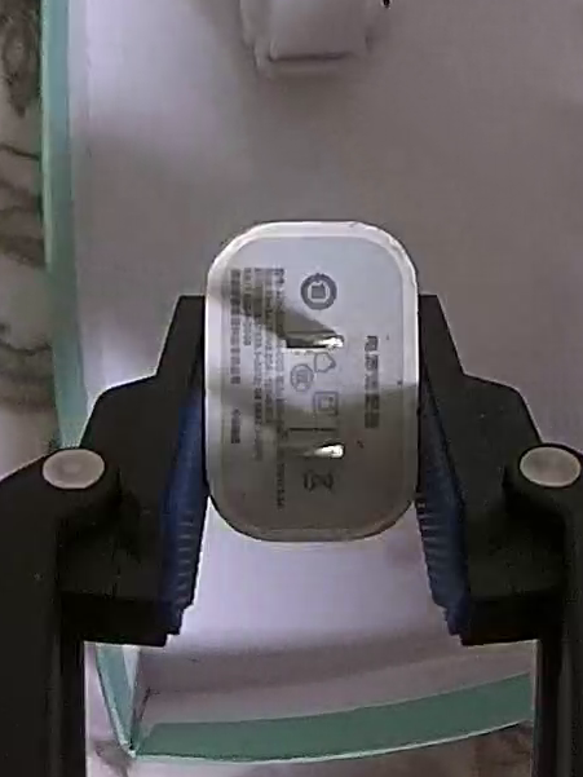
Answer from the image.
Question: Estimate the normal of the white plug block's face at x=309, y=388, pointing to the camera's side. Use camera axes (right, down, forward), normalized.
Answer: x=0.01, y=0.12, z=-0.99

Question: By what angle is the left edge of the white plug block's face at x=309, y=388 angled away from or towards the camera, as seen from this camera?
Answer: Towards by 2 deg.

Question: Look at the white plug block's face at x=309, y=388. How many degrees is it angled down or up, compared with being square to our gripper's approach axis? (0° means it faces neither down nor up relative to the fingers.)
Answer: Up by 28 deg.

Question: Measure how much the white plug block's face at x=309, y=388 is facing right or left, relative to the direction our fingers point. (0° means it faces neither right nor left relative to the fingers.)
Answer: 0 deg.

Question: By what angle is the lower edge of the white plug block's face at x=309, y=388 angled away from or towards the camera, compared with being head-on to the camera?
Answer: Away by 7 deg.

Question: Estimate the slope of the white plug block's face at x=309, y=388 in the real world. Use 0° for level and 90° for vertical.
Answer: 9 deg.

